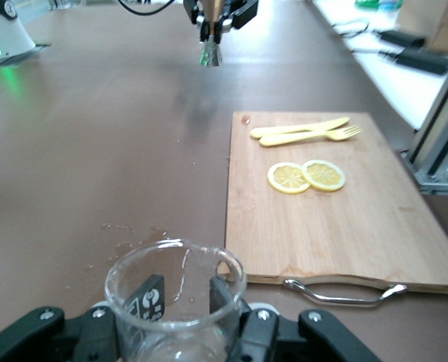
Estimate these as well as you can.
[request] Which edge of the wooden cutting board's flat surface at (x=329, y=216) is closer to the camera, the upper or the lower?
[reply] Lower
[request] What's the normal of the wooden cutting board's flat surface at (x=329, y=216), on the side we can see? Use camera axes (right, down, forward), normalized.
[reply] [0.00, -0.74, -0.68]
